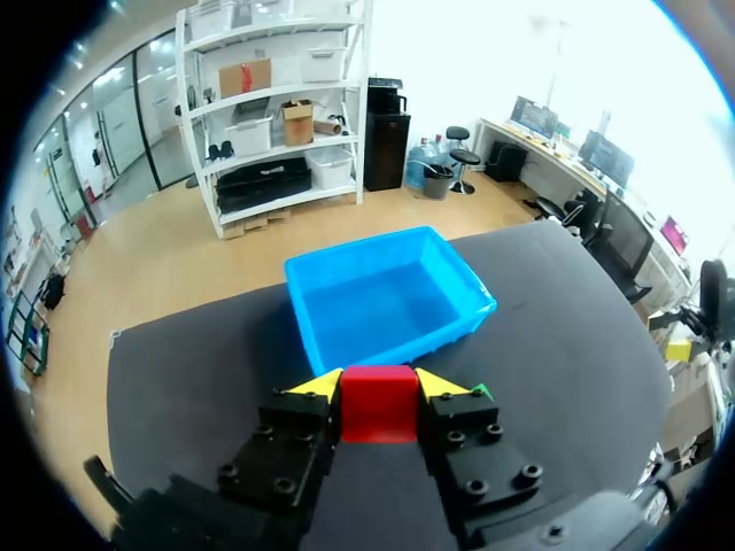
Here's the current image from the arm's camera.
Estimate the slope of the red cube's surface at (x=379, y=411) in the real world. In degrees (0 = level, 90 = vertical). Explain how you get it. Normal (right, down, forward): (-0.07, -0.10, -0.99)
Up: (0.03, -0.67, -0.75)
Result: 36 deg
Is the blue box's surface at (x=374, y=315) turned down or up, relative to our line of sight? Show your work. Normal (right, down, forward): (0.06, -0.65, -0.76)
Result: Up
